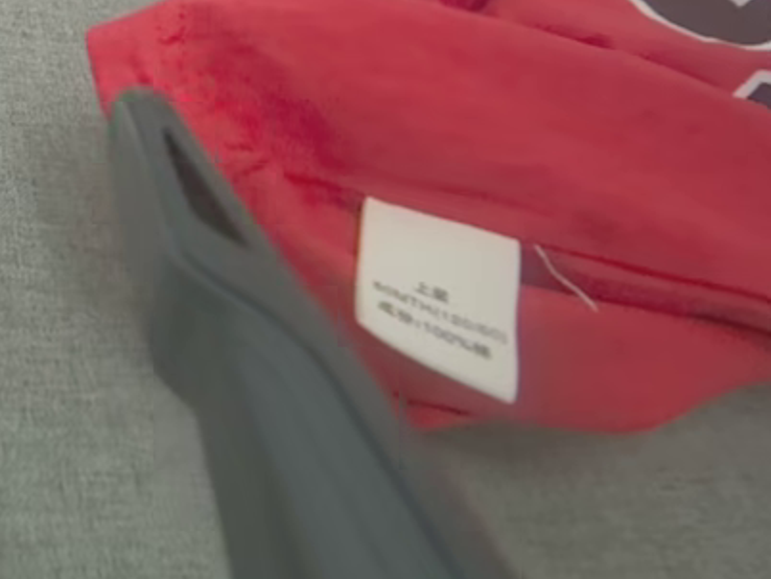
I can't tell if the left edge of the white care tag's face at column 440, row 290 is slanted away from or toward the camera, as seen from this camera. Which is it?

toward

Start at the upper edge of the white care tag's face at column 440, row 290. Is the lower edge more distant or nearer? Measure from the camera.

nearer

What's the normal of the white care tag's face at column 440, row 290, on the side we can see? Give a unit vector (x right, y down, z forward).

[0.45, -0.50, -0.74]

